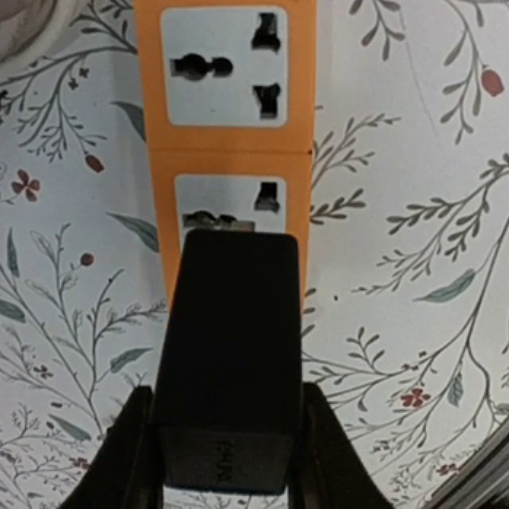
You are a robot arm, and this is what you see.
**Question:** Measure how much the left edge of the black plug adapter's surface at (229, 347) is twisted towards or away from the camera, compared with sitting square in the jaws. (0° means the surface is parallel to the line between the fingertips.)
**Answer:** 0°.

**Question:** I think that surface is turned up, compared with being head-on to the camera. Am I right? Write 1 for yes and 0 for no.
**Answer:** 1

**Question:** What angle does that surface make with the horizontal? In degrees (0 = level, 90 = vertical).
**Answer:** 81°.

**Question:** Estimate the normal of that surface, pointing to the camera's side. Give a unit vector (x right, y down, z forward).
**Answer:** [0.05, -0.68, -0.73]

